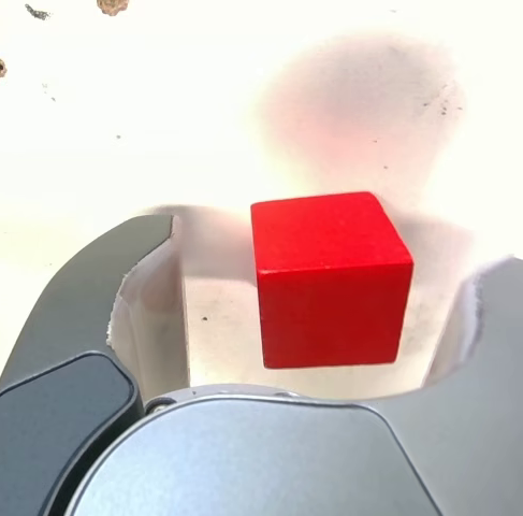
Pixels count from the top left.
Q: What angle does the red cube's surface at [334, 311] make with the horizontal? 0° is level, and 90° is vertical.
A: 4 degrees
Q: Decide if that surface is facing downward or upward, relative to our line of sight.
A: Downward
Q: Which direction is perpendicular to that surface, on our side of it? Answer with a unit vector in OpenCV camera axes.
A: [0.06, 0.53, -0.85]
